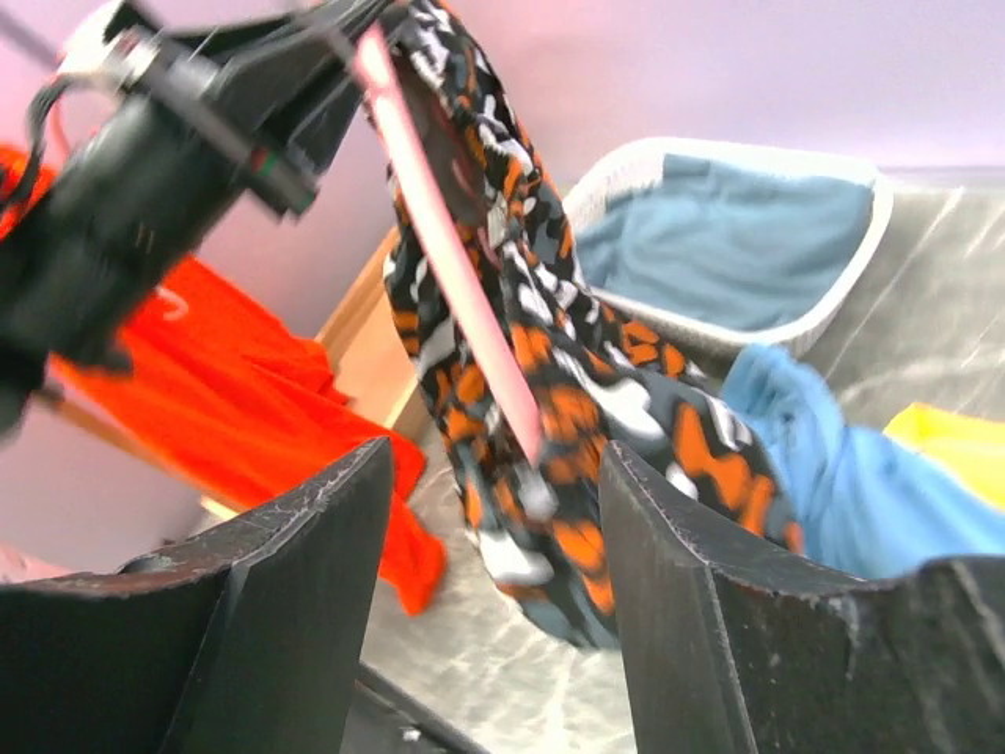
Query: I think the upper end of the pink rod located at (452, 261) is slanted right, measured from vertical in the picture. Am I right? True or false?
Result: False.
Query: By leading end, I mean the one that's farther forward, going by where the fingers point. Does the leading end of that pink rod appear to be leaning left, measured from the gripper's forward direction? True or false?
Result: True.
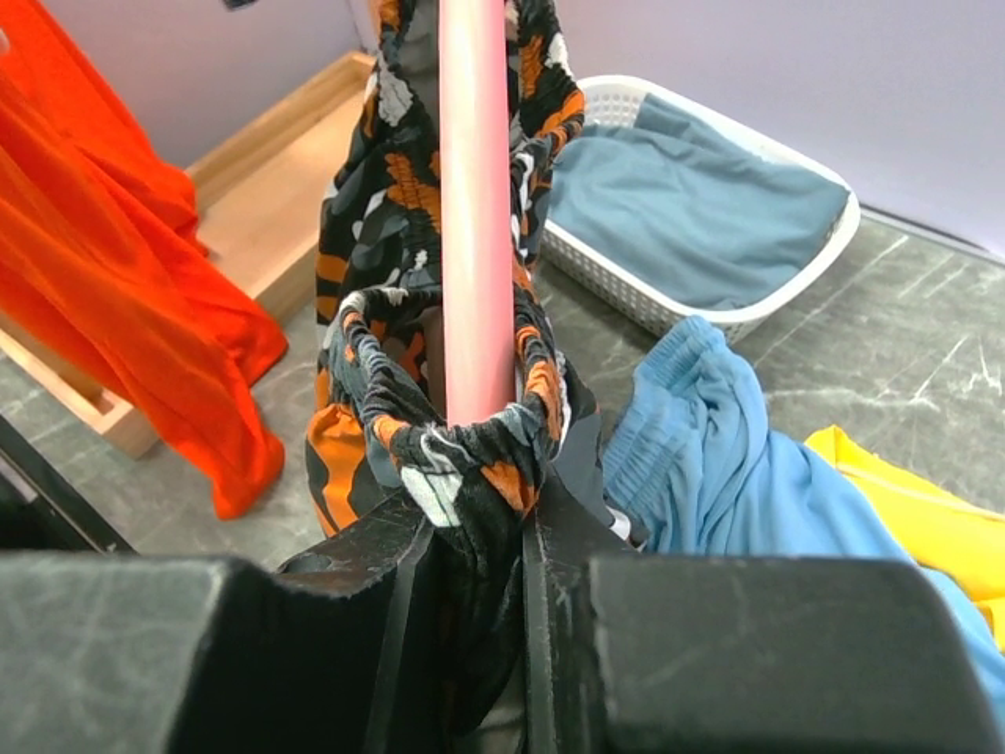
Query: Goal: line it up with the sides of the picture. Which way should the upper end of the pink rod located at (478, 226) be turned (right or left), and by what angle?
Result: Turn it 2° right.
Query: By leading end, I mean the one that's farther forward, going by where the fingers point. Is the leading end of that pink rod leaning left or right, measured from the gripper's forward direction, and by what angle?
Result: 2° left.
